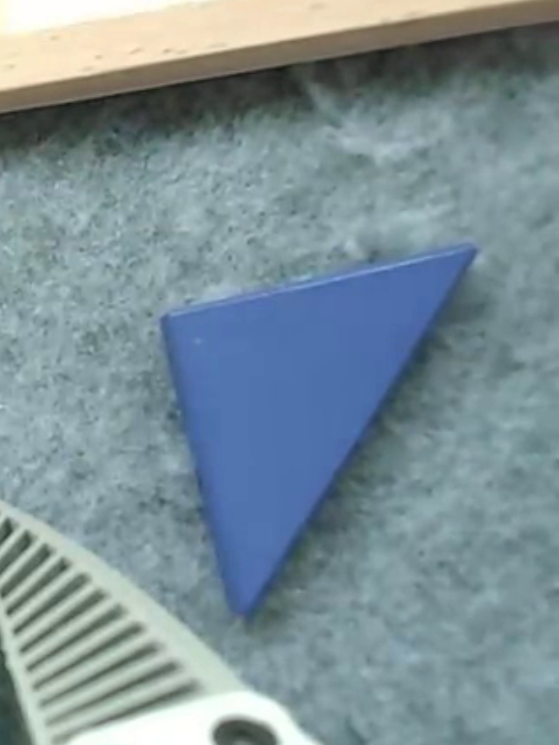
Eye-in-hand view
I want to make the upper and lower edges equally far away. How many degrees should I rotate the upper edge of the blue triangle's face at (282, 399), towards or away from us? turn it 2° towards us
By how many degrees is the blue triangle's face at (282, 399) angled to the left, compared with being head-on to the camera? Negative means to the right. -11
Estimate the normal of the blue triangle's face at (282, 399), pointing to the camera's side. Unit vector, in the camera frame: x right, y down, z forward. (0.19, -0.06, -0.98)
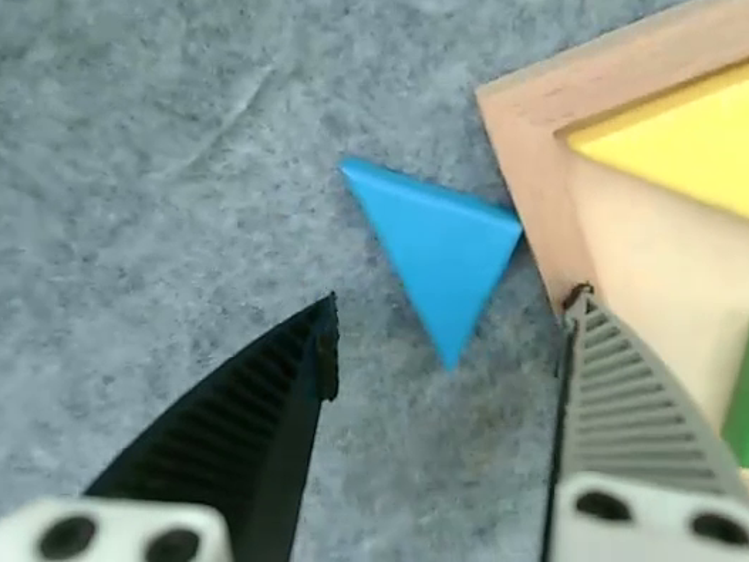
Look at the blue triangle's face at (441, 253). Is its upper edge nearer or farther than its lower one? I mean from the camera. nearer
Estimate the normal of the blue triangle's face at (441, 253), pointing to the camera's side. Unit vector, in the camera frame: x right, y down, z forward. (-0.07, 0.49, -0.87)
